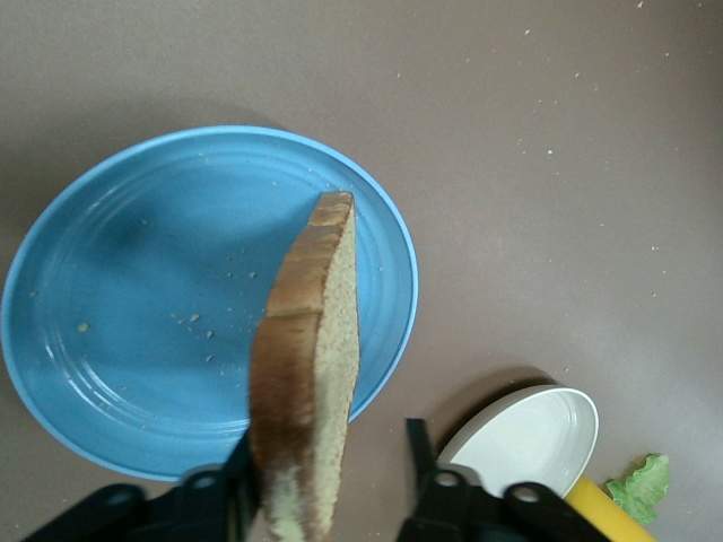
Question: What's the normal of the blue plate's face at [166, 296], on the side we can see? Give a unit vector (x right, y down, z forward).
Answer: (0.43, 0.38, -0.82)

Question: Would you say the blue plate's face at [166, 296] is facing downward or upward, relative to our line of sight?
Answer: Down.

